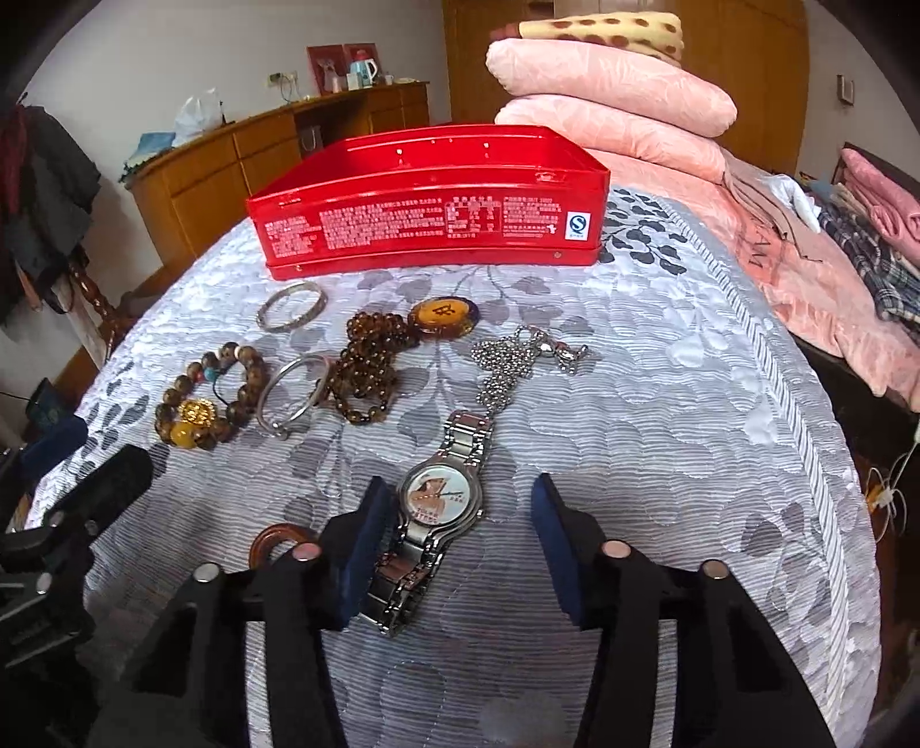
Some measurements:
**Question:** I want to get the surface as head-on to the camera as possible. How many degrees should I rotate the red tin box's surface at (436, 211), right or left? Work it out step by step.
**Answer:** Normal (right, down, forward): [-0.03, 0.73, -0.69]
Result: turn it right by 5 degrees

